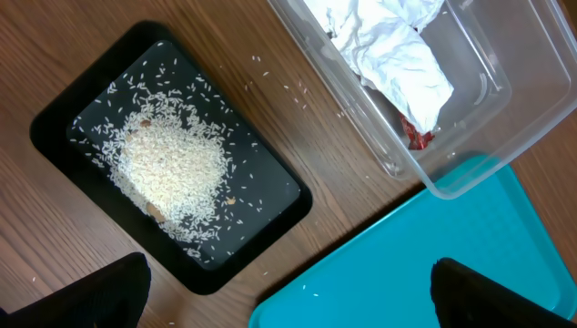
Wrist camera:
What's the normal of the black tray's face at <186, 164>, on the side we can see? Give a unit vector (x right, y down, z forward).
x=0.08, y=0.17, z=-0.98
